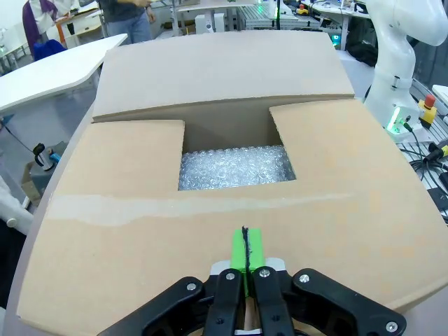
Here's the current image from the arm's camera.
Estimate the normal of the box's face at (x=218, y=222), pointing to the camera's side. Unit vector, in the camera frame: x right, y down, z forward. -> (-0.06, -0.73, -0.68)
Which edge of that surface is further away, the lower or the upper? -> Upper.
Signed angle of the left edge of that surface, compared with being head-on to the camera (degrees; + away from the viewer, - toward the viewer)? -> 5
